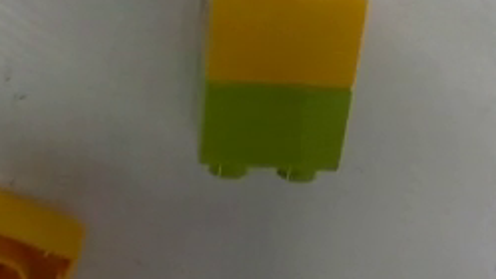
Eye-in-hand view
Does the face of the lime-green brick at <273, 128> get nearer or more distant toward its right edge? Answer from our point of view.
More distant.

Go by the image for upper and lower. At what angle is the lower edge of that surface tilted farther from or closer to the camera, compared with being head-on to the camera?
21° farther from the camera.

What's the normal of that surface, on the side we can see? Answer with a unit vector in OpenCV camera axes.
x=0.13, y=0.36, z=-0.92

